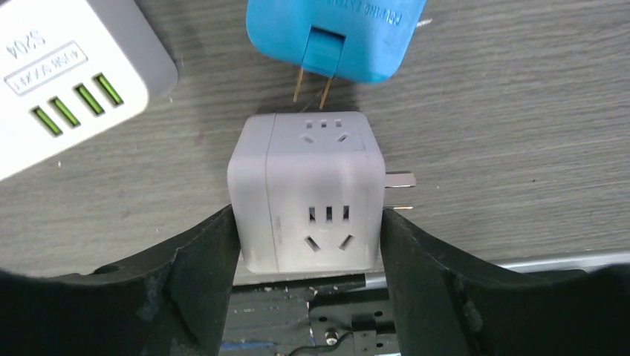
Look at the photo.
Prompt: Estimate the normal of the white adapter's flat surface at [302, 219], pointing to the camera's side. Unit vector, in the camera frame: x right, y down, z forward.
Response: (0.01, 0.49, -0.87)

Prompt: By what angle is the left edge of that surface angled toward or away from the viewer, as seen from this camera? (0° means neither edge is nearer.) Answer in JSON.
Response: {"direction": "away", "degrees": 2}

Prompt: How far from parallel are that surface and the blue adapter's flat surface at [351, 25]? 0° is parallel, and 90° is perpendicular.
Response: 4°

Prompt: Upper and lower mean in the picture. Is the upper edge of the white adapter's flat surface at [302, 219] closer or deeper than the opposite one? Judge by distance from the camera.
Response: closer

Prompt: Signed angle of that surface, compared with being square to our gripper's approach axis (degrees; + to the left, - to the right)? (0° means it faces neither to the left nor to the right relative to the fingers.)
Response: -1

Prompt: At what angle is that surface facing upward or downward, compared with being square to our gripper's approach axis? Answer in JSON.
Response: {"direction": "up", "degrees": 21}

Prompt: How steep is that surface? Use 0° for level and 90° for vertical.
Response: 2°

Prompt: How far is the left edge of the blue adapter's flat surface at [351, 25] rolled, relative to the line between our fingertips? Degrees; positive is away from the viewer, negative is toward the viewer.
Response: 2

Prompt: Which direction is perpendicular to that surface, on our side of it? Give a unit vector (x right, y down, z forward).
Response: (-0.04, 0.54, -0.84)

